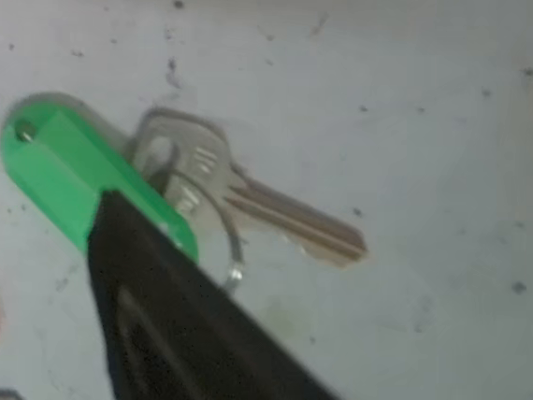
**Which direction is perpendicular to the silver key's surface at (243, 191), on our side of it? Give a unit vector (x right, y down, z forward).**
x=0.41, y=0.42, z=-0.81

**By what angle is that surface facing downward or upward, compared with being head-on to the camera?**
27 degrees downward

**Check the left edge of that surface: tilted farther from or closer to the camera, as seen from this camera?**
closer to the camera

